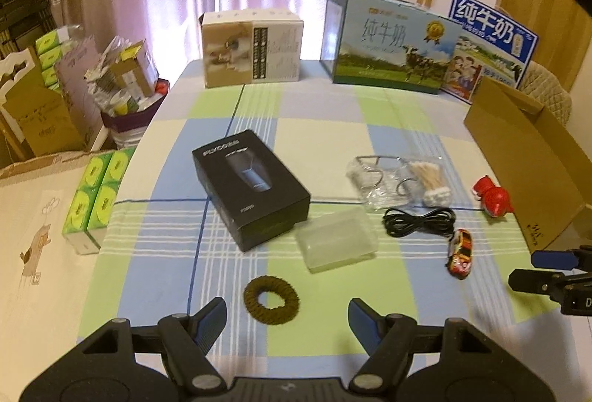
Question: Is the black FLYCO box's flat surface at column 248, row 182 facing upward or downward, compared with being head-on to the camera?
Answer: Up

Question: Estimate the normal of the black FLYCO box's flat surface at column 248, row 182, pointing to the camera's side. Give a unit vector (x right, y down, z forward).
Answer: (0.09, -0.63, -0.77)

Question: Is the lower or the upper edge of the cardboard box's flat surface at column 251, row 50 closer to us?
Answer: Upper

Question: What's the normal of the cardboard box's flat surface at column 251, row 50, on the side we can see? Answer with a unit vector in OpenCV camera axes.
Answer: (0.24, 0.75, -0.61)

